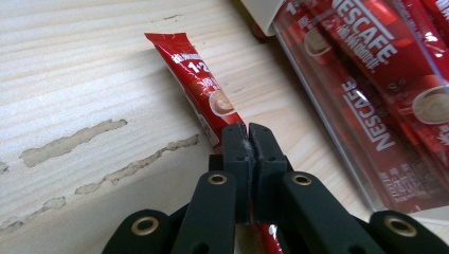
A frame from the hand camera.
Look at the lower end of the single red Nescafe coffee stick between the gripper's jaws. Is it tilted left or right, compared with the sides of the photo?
Right
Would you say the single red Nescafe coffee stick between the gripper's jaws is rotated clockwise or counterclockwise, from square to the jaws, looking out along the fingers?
Counterclockwise
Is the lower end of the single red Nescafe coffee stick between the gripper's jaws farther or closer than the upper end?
Closer
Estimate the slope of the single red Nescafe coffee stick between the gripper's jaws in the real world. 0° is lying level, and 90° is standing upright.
3°
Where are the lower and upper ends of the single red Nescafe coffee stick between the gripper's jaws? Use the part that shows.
(233, 143) and (162, 23)
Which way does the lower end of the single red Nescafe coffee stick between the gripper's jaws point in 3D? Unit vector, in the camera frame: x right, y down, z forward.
[0.51, 0.85, -0.15]
